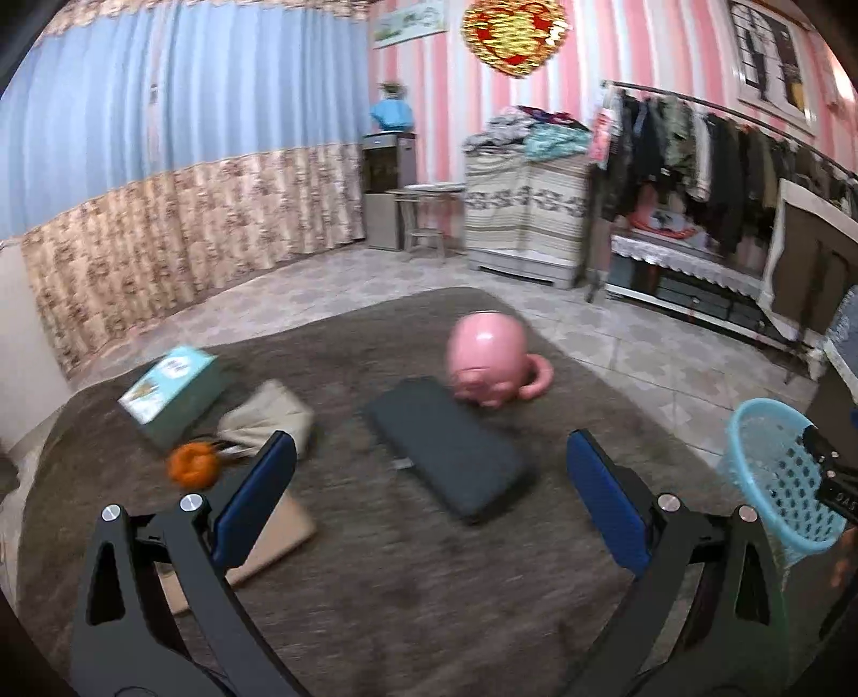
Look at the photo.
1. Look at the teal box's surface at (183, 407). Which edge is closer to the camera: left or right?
left
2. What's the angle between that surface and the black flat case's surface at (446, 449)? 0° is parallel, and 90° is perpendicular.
85 degrees
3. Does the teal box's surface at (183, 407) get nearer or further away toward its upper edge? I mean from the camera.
nearer
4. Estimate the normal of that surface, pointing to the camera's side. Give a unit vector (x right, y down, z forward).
(0.95, 0.20, -0.25)
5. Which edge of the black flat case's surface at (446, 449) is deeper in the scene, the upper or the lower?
upper
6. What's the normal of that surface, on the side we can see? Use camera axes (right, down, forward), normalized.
(-0.06, -0.82, -0.57)
